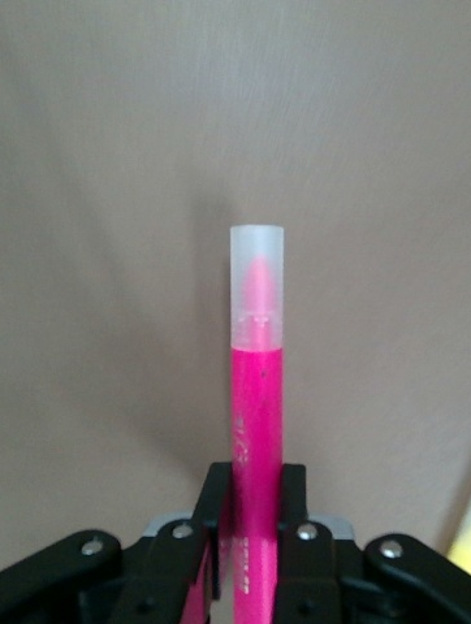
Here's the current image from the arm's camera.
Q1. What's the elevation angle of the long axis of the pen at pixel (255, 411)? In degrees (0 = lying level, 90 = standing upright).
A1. 1 deg.

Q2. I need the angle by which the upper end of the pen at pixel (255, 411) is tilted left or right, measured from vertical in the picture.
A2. 0 deg.

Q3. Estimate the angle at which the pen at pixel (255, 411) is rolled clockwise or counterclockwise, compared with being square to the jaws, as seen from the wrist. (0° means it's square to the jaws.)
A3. Clockwise by 1 deg.

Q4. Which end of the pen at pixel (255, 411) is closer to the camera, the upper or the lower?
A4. The upper end.

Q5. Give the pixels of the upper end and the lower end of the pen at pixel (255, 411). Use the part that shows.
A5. (256, 225) and (256, 623)

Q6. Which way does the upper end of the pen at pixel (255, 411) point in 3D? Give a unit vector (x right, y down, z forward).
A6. x=0.00, y=-1.00, z=-0.09

